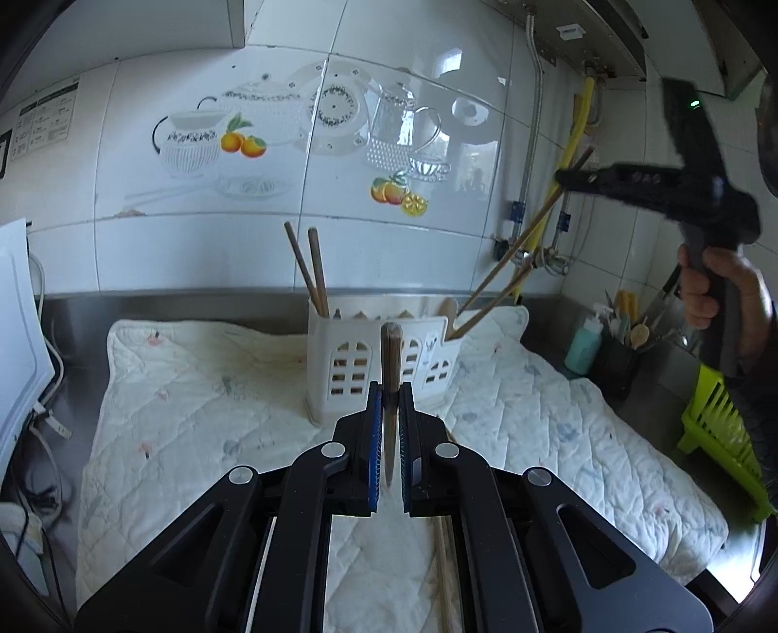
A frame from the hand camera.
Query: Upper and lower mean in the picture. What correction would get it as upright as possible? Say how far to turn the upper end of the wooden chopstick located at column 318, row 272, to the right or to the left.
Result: Turn it 12° right
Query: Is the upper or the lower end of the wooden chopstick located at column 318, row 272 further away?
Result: Lower
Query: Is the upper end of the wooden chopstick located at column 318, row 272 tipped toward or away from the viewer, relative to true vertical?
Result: Toward
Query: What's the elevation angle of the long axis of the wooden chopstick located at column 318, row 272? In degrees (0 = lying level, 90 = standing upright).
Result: 65°
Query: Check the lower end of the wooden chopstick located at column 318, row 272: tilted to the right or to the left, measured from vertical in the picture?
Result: Right
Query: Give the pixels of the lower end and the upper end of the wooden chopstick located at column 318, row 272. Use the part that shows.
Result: column 326, row 318 and column 311, row 227
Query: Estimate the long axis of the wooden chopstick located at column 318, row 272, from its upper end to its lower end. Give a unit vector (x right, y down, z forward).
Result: [-0.03, 0.67, 0.74]
